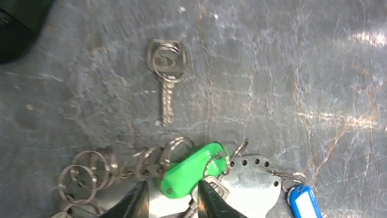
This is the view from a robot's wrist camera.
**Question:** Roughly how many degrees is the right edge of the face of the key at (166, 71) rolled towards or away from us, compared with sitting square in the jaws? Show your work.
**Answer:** Normal (right, down, forward): (0.31, -0.04, -0.95)
Line between the fingertips: (1.00, 0.00, 0.07)
Result: 14 degrees away

